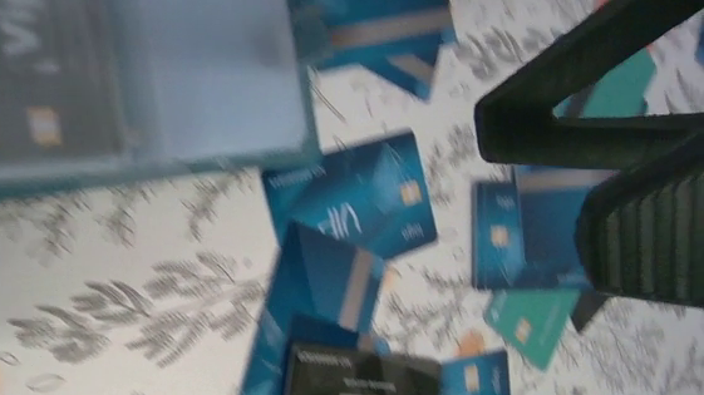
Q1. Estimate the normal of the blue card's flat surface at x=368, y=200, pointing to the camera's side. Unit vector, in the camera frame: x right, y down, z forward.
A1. x=0.65, y=-0.13, z=-0.75

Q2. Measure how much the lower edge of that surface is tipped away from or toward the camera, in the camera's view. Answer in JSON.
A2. {"direction": "toward", "degrees": 10}

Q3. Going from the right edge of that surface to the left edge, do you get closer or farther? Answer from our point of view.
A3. Closer

